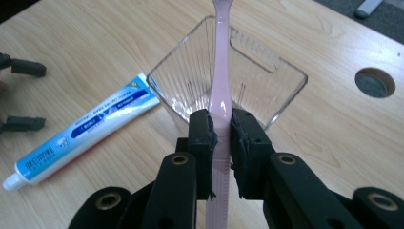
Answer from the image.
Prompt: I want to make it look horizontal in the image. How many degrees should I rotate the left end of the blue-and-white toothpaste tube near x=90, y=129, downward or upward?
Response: Turn it 34 deg upward.

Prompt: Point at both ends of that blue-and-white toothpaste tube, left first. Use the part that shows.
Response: x=4, y=188 and x=153, y=86

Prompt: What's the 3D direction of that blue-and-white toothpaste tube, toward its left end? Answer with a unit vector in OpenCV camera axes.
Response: [-0.74, 0.60, -0.31]

